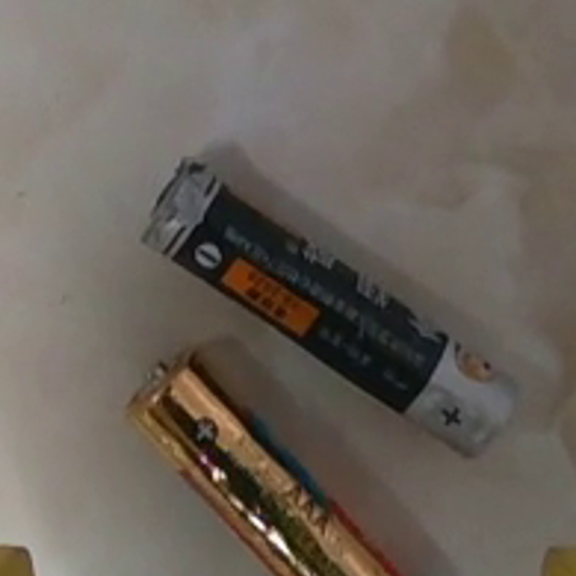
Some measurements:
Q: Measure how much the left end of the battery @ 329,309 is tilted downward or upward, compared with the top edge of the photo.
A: 34 deg upward
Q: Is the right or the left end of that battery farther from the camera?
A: the right end
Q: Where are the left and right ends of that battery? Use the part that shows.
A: 160,193 and 503,428
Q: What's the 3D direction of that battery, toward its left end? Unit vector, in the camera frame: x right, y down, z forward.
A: [-0.81, -0.55, -0.22]
